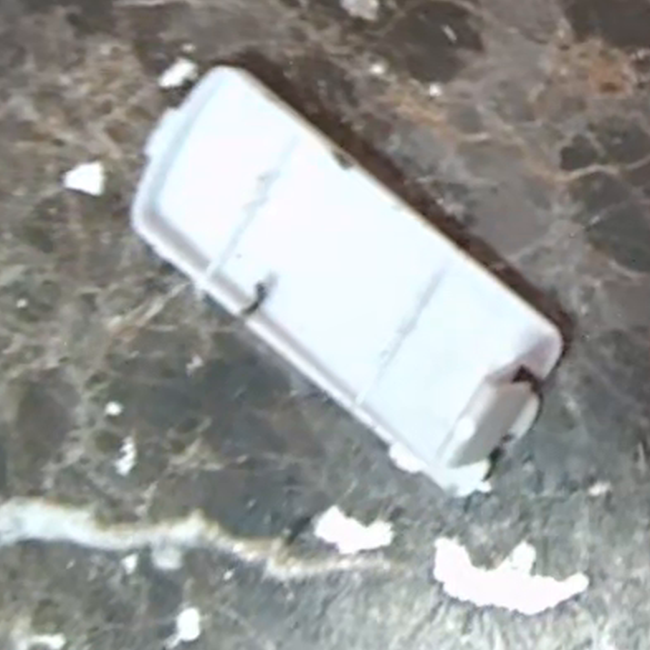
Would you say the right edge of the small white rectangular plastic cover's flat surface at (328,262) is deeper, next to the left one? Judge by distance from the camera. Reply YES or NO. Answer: NO
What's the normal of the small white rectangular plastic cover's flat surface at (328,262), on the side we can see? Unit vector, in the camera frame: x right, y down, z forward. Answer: (-0.55, 0.15, -0.82)
